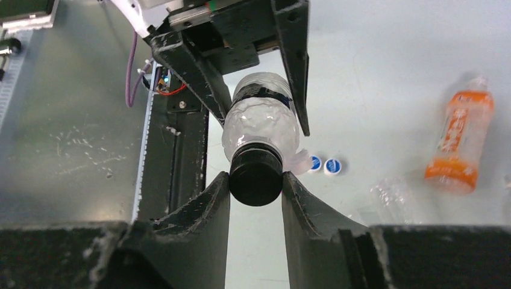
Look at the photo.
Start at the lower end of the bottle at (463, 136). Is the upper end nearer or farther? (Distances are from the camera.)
Farther
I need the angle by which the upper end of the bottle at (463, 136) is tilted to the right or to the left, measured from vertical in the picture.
15° right
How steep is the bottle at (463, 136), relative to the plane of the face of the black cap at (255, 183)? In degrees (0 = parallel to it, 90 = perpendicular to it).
33°
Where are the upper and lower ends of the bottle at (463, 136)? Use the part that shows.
(479, 76) and (448, 191)
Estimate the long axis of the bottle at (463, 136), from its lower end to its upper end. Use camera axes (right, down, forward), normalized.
(0.45, -0.85, 0.26)
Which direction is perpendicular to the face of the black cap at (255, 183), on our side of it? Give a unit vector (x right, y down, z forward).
(0.05, 0.37, -0.93)
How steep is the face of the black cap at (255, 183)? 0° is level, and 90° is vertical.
42°
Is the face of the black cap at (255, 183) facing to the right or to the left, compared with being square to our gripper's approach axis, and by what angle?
4° right
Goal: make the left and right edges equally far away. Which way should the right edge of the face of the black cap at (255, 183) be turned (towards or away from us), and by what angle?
Turn it 4° towards us
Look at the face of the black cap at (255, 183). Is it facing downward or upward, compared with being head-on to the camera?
Down
